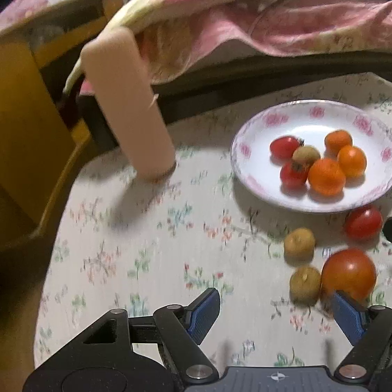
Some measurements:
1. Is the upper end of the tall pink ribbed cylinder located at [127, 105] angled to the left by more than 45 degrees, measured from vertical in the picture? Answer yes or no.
No
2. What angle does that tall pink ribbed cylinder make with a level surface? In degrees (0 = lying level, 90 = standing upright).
88 degrees
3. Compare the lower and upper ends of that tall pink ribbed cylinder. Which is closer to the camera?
Upper
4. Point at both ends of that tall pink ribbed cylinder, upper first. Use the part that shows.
[100, 34] and [161, 176]
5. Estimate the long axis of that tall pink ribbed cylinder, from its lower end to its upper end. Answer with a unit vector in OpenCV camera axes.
[-0.29, -0.64, -0.71]
